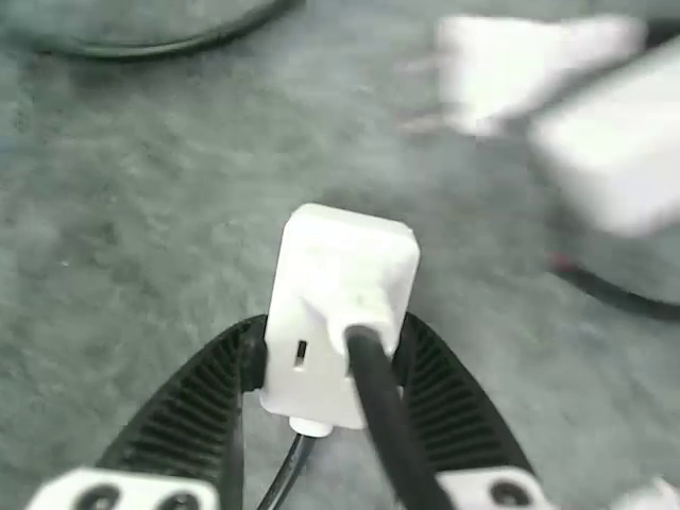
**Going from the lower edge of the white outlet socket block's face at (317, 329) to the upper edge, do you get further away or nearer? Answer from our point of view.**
nearer

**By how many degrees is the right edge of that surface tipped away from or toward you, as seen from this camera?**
toward me by 6 deg

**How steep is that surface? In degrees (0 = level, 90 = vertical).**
3 deg

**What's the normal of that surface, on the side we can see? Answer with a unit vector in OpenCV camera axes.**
(-0.05, 0.25, -0.97)

